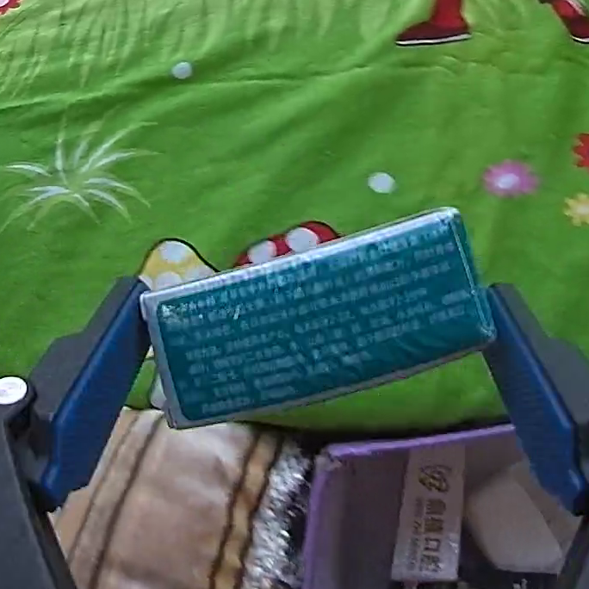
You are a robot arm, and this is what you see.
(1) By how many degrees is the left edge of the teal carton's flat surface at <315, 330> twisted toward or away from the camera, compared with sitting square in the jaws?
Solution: away by 6°
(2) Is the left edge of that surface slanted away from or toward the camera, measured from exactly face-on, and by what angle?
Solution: away by 6°
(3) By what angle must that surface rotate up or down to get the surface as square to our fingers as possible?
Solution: turn it down by 31°
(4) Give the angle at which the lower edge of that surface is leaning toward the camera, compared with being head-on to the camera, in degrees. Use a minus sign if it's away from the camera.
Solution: -4
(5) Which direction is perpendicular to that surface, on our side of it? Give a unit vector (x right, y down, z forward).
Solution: (-0.14, 0.00, -0.99)
